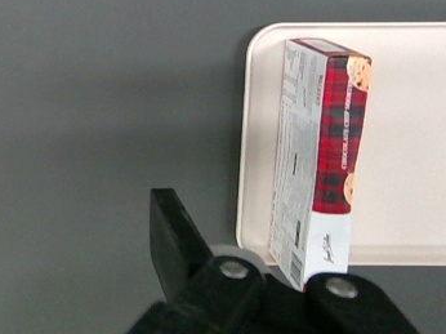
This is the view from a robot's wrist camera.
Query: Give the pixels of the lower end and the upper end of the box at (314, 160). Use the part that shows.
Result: (302, 290) and (325, 39)
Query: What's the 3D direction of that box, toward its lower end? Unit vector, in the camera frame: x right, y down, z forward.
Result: [-0.10, 0.93, 0.37]
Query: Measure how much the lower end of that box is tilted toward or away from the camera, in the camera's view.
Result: 20 deg away from the camera
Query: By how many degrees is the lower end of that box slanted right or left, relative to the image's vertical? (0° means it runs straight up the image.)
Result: 5 deg left
